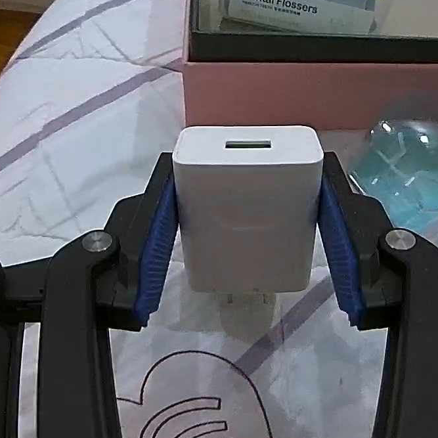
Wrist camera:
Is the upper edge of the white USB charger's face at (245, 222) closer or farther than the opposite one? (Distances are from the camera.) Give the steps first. Normal (right, down, forward): [-0.04, 0.63, -0.78]
Result: closer
